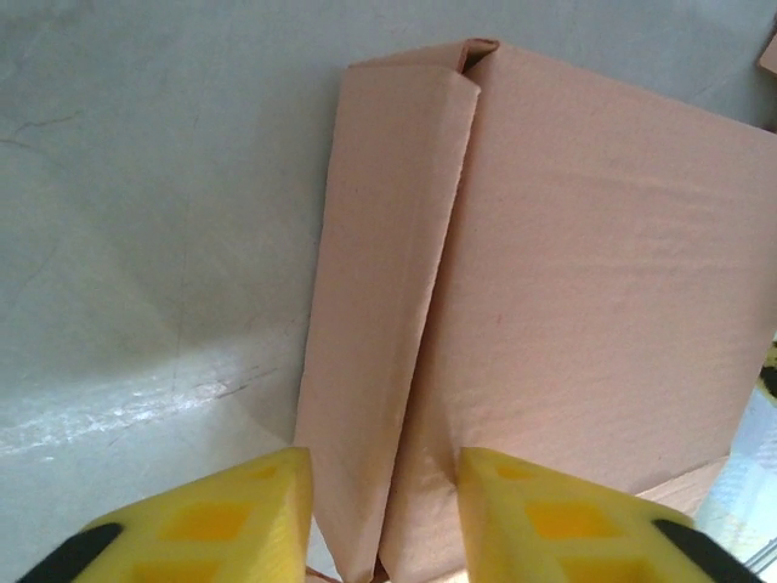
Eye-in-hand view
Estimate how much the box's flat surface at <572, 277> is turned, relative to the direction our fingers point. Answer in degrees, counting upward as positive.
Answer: 4
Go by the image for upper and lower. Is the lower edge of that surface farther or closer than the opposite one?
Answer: Farther
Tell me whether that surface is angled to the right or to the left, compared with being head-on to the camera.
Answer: To the right
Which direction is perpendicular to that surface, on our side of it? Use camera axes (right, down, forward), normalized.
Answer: [0.52, 0.31, -0.80]
